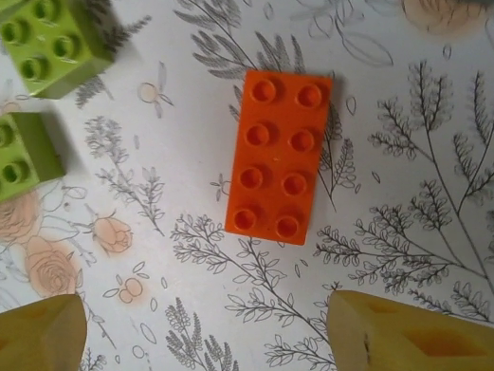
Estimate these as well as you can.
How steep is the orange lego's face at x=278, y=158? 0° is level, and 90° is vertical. 3°.
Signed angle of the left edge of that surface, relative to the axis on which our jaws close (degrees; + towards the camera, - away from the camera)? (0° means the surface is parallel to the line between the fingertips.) -9
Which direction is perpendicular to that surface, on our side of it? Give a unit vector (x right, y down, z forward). [-0.04, 0.14, -0.99]
